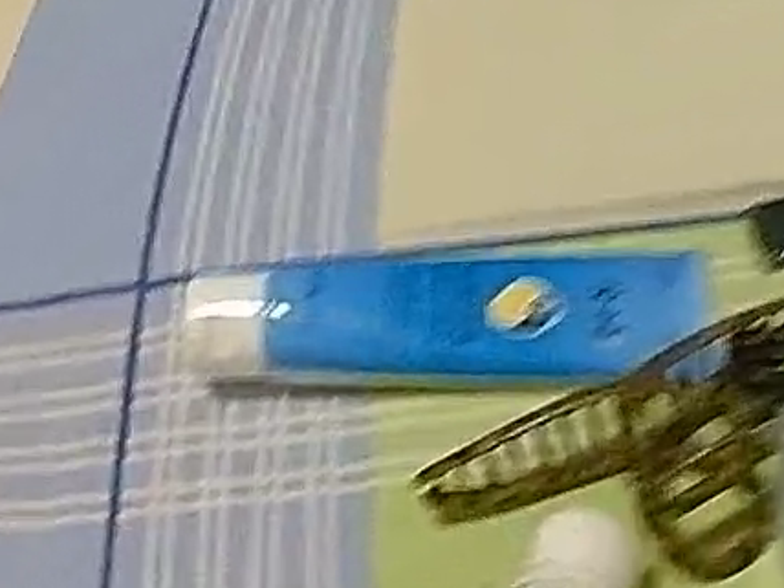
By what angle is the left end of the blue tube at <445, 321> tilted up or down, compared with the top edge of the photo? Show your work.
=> Ends: left <183, 332>; right <709, 310>
Result: Down by 2°
